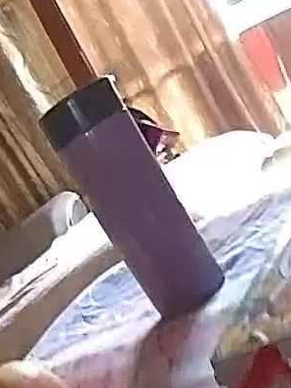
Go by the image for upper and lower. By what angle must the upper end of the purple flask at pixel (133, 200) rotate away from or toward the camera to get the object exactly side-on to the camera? turn it 3° away from the camera
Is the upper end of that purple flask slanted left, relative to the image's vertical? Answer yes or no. yes
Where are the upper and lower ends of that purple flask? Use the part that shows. (72, 93) and (199, 308)
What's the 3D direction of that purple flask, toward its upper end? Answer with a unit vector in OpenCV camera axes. x=-0.52, y=-0.85, z=-0.06
